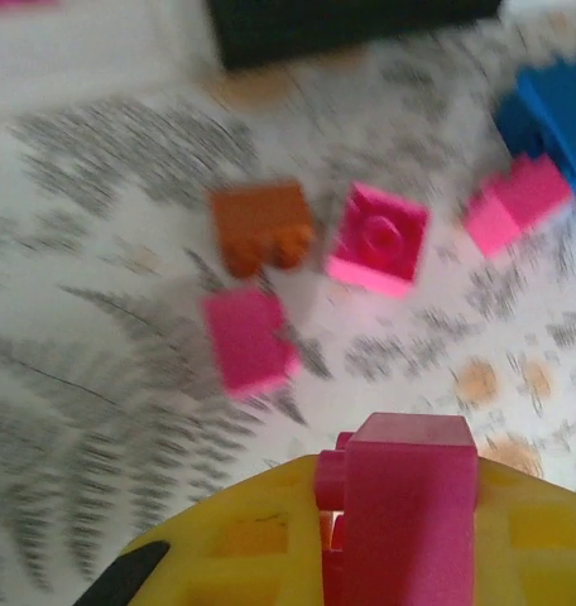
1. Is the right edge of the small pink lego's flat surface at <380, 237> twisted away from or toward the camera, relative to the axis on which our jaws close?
away from the camera
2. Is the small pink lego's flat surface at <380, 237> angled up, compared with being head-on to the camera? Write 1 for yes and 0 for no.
1
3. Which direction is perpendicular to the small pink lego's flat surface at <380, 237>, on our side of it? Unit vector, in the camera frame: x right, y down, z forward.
(0.03, -0.25, -0.97)
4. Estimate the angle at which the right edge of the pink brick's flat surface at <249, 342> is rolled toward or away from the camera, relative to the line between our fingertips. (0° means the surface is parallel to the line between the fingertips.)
away from the camera by 13 degrees
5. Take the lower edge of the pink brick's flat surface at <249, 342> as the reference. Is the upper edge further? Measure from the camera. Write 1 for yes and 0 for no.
1
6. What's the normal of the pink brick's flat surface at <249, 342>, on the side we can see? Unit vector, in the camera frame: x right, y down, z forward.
(0.01, -0.23, -0.97)
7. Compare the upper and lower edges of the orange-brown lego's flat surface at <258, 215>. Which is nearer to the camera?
the lower edge
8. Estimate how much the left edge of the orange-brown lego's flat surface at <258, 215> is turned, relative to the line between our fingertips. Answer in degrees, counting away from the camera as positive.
-12
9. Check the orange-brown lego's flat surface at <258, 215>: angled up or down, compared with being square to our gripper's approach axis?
up
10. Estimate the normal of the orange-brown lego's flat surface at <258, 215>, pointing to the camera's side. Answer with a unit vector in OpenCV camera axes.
(0.00, -0.24, -0.97)
